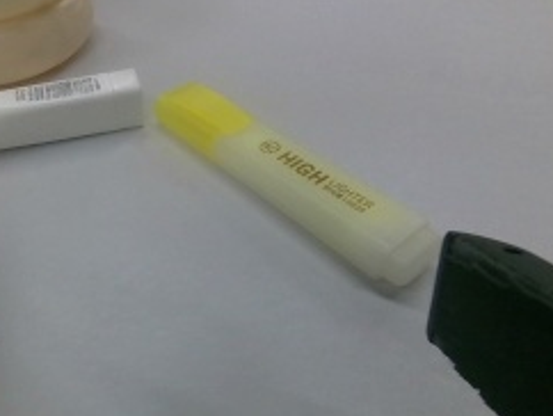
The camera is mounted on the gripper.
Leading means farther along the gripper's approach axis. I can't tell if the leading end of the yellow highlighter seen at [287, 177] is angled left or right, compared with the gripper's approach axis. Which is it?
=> Left
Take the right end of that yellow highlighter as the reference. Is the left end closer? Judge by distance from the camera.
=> Nope
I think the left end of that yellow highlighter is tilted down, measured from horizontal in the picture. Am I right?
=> Nope
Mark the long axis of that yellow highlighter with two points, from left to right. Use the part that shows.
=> [162, 91] and [422, 270]
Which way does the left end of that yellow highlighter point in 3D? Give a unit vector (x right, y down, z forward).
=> x=-0.70, y=-0.54, z=0.47
